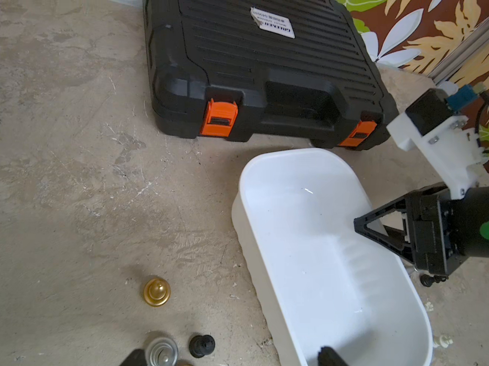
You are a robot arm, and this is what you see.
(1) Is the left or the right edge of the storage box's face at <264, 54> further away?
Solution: the right edge
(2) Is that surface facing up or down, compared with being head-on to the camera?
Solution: up
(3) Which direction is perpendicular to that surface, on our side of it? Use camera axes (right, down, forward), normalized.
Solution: (0.36, -0.51, -0.78)
